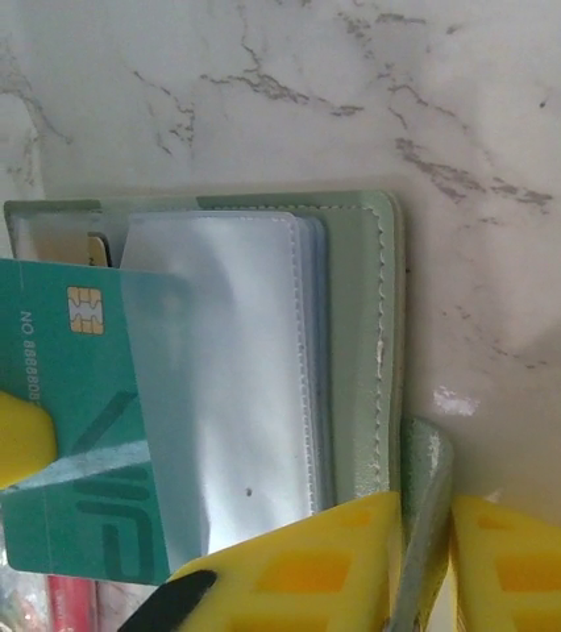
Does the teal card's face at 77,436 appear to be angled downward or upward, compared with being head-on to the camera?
Down.
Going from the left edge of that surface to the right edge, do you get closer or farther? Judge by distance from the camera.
Closer.
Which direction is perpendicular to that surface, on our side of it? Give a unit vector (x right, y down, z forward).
[-0.35, 0.22, -0.91]
